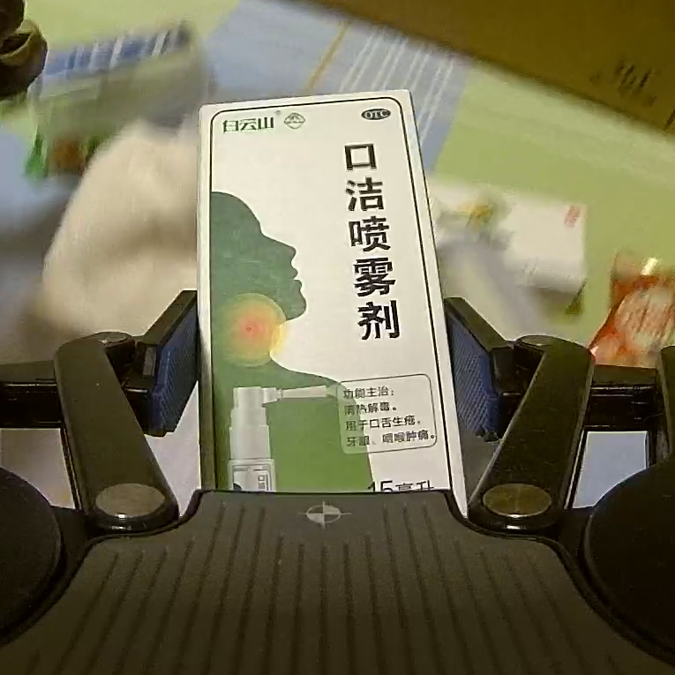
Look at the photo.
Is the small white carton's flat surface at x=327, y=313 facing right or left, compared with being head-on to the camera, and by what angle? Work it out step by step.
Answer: Normal (right, down, forward): (-0.05, -0.22, -0.97)
Result: left by 4 degrees
